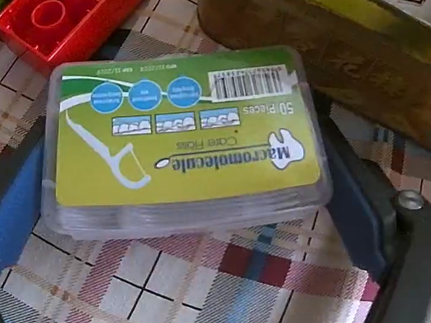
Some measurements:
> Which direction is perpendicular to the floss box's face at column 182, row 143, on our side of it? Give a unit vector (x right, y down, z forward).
[0.04, -0.26, -0.96]
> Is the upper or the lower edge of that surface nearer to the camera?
lower
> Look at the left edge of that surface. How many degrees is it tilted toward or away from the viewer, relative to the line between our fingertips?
away by 2 deg
